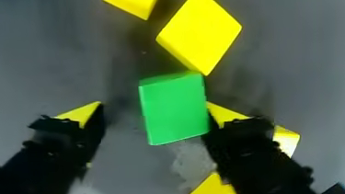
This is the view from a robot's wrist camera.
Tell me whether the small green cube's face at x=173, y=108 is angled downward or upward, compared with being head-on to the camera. down
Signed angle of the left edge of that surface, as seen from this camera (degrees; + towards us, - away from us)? 9
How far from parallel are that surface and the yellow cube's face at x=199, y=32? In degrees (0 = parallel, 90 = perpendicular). 5°
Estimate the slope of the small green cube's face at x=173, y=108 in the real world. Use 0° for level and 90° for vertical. 2°
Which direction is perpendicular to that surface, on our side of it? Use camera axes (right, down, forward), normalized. [0.14, 0.20, -0.97]
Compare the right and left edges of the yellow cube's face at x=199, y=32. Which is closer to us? left
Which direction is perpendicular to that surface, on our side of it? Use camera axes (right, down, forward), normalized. [0.07, 0.25, -0.96]
